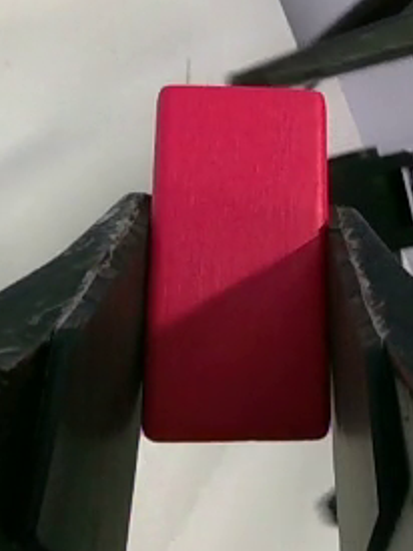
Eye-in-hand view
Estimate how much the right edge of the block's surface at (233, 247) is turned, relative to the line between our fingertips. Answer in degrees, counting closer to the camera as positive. -3
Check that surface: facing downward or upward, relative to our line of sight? Upward.
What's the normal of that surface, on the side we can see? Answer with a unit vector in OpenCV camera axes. (-0.02, -0.15, -0.99)
